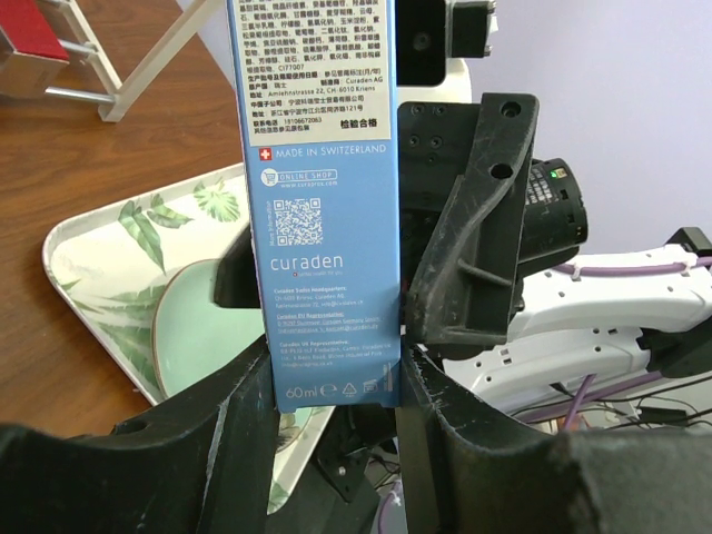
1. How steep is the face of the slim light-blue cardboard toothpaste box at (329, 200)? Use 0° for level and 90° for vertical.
72 deg
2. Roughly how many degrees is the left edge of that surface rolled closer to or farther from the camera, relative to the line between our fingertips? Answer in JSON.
{"direction": "none", "degrees": 0}
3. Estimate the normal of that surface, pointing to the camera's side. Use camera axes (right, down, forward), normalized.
x=-0.01, y=0.27, z=-0.96
